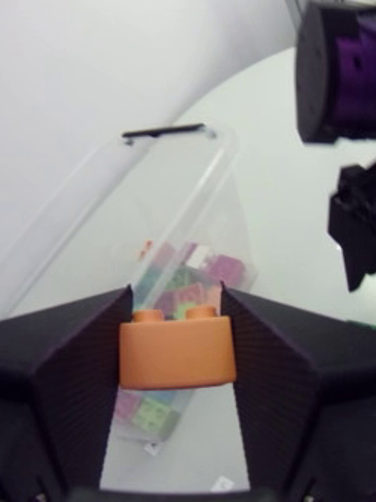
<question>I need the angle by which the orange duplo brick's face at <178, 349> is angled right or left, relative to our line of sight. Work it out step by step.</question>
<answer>Normal (right, down, forward): x=0.03, y=-0.27, z=-0.96
Result: 0 degrees.</answer>
